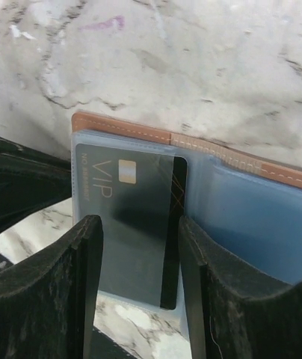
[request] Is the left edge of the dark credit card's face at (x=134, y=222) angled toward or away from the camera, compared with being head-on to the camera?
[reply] away
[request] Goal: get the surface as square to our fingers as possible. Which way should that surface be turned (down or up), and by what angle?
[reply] turn it down by 29 degrees
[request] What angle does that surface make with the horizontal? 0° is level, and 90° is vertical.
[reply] 10 degrees
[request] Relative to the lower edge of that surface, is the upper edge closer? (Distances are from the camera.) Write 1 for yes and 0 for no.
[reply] 1
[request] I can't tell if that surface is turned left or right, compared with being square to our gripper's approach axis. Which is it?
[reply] left
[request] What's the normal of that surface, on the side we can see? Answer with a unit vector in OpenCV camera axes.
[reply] (-0.37, 0.33, -0.87)
